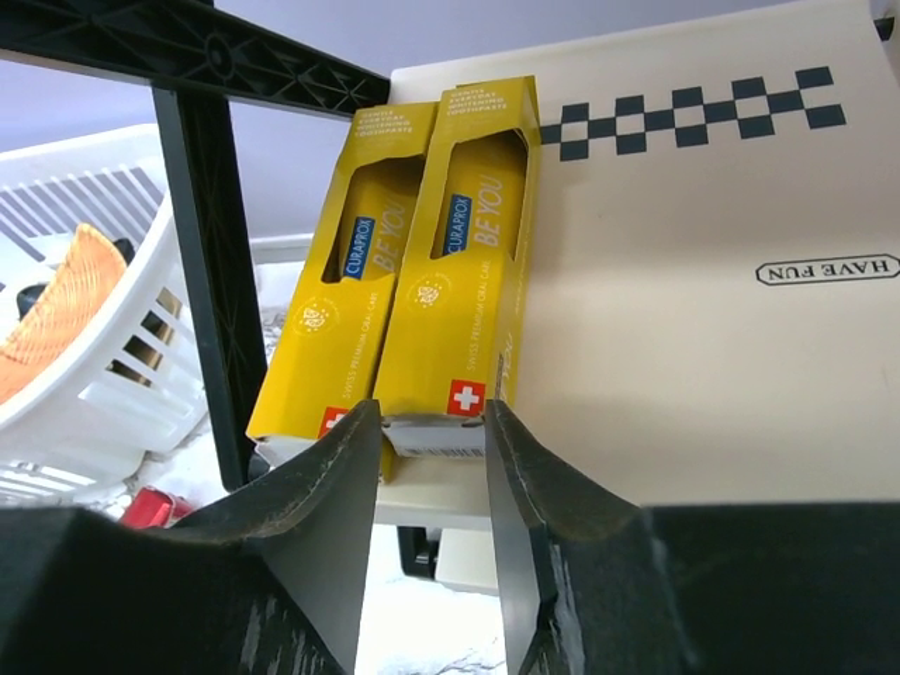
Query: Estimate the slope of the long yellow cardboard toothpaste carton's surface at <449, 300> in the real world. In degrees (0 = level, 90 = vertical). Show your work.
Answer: Normal (right, down, forward): (-0.23, -0.55, -0.80)
Up: (-0.27, -0.52, -0.81)
Result: 3°.
